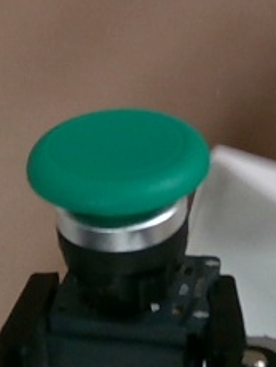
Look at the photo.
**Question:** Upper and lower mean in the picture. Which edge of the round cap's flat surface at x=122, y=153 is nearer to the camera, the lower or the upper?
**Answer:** lower

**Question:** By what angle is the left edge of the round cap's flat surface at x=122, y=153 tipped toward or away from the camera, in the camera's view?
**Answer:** away by 4°

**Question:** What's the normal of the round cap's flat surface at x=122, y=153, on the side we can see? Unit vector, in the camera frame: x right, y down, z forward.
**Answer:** x=-0.03, y=-0.79, z=-0.61

